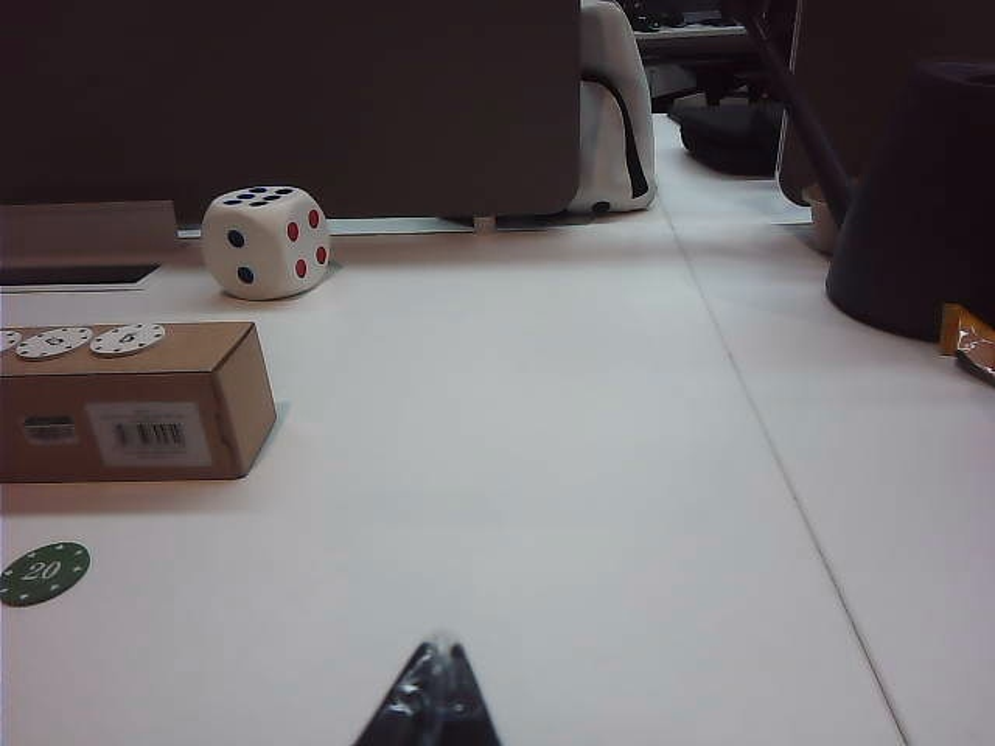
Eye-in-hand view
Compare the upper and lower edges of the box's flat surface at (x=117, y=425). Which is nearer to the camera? Upper
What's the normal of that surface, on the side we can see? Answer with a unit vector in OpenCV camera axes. x=-0.04, y=0.43, z=-0.90
